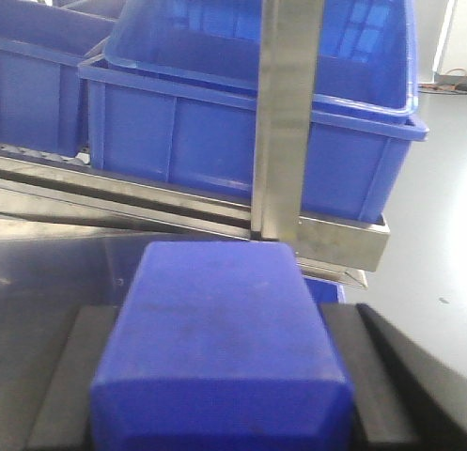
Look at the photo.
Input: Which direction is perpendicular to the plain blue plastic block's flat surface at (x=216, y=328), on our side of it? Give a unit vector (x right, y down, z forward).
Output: [-0.01, -0.91, -0.41]
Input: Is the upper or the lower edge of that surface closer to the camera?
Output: The lower edge
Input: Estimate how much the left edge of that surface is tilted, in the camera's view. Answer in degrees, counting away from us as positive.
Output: 2
